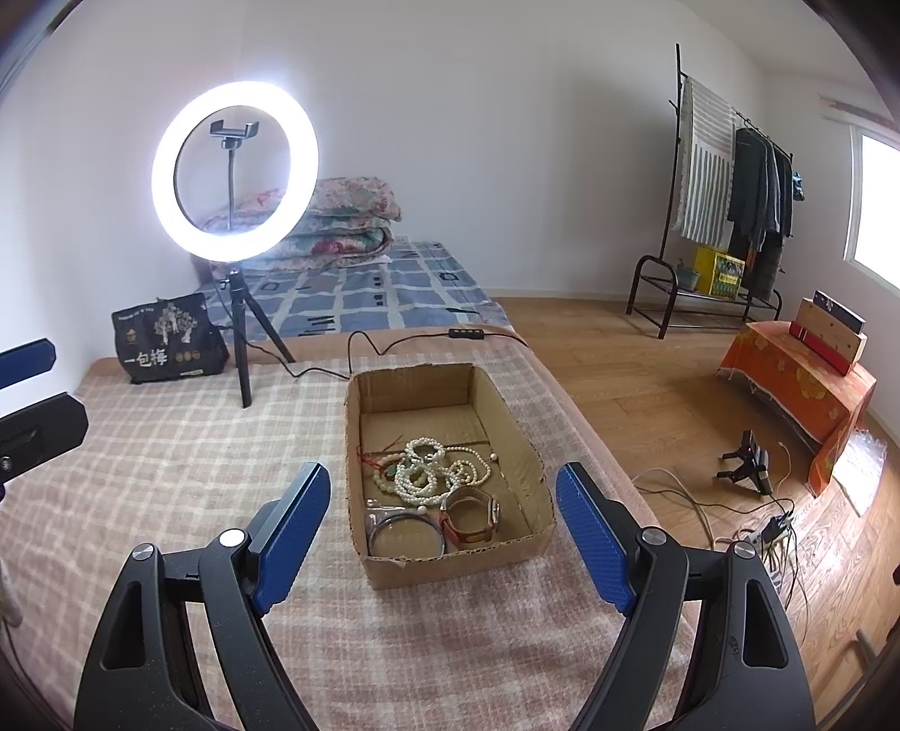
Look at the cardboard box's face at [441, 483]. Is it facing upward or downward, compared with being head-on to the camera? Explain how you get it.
Normal (right, down, forward): (0.04, -0.86, -0.51)
Result: Up.
